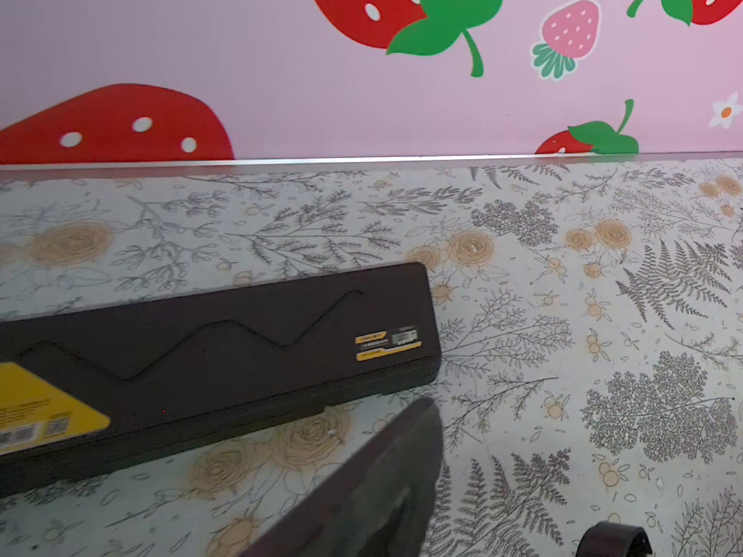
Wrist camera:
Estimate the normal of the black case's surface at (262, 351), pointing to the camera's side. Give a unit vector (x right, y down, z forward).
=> [-0.04, -0.63, -0.78]
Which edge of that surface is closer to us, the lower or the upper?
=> The lower edge.
